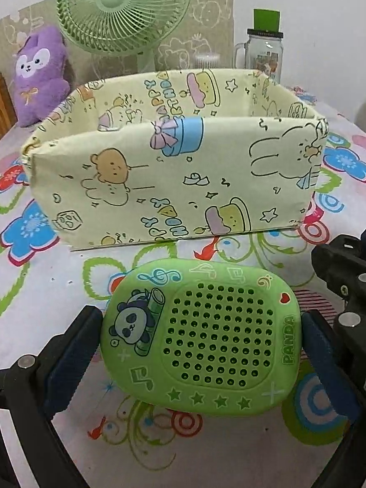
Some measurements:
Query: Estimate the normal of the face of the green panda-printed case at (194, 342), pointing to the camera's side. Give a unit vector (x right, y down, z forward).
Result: (-0.07, -0.58, -0.81)
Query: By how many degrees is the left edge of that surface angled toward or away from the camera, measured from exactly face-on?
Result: Away from the camera by 2°.
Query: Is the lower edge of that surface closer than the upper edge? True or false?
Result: True.
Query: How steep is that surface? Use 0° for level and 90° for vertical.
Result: 4°.
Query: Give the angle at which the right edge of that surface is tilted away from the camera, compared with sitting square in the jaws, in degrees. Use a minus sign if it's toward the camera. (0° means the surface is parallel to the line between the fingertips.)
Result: -2
